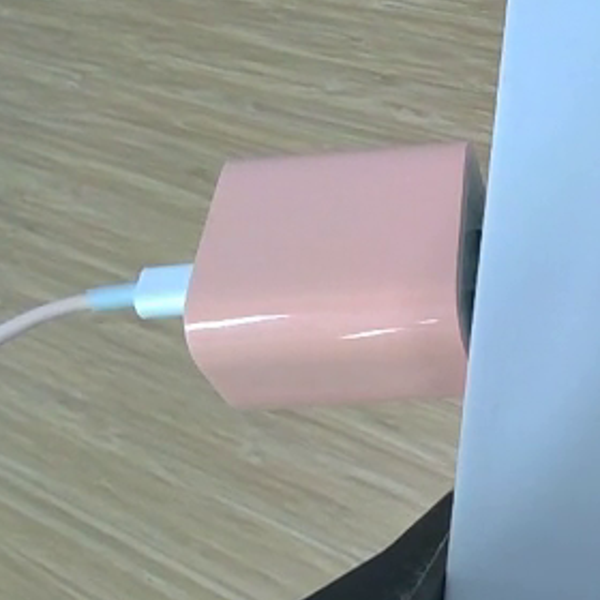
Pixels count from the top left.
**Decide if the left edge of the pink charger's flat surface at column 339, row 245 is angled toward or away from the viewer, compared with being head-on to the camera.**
away from the viewer

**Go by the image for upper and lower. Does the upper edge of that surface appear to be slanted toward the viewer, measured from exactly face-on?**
no

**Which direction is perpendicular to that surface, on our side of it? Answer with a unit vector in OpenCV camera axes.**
[-0.36, -0.58, -0.73]

